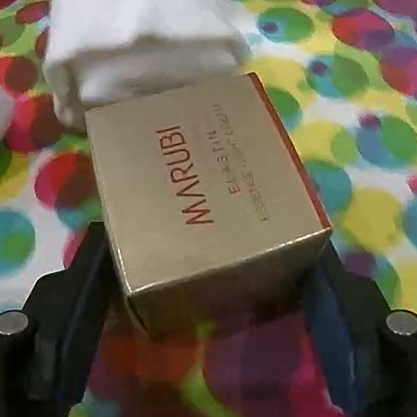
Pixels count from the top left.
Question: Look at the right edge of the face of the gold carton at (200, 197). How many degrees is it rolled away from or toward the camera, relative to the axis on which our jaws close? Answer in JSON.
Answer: {"direction": "toward", "degrees": 1}

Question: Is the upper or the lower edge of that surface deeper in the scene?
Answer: The upper edge.

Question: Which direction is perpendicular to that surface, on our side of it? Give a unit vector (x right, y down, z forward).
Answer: x=-0.01, y=-0.43, z=-0.90

